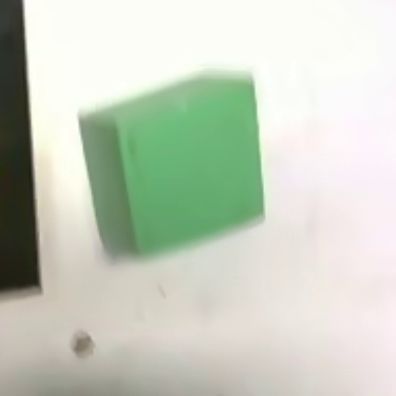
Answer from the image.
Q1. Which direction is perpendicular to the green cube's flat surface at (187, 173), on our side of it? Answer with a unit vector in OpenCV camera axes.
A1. (0.40, 0.15, -0.90)

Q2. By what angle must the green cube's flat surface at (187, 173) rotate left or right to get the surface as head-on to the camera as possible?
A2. turn it left by 23 degrees

